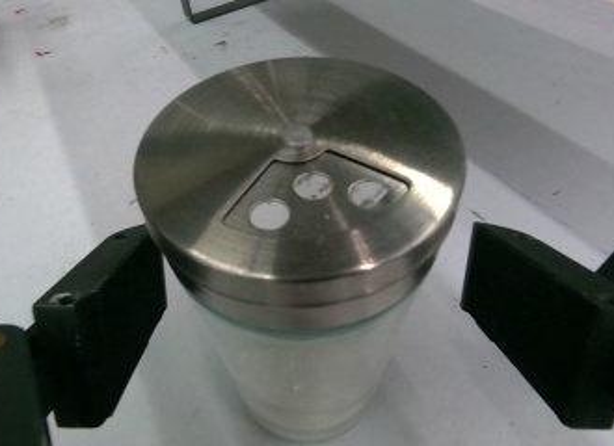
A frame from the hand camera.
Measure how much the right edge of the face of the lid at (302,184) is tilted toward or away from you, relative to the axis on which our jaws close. toward me by 4°
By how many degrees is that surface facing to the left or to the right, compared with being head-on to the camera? to the left by 1°
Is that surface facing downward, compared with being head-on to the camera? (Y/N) N
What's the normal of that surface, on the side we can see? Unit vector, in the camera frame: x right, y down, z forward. [-0.01, -0.61, -0.79]
